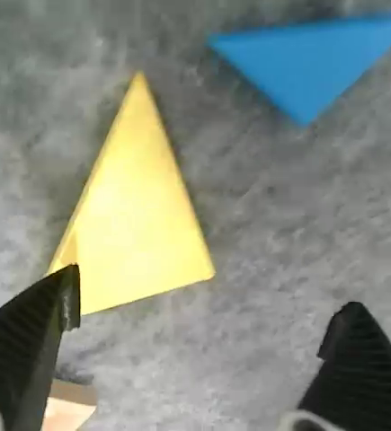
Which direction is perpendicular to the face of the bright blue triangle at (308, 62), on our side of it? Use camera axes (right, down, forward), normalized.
(0.23, 0.61, -0.76)
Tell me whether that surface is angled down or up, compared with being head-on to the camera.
down
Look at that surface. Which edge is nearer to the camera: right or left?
the left edge
